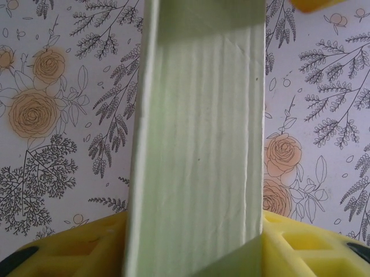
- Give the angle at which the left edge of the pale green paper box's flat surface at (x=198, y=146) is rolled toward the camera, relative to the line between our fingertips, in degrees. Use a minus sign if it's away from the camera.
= 7
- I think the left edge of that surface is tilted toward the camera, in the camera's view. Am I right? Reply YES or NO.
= YES
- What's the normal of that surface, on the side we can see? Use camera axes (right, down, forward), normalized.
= (0.11, -0.12, -0.99)
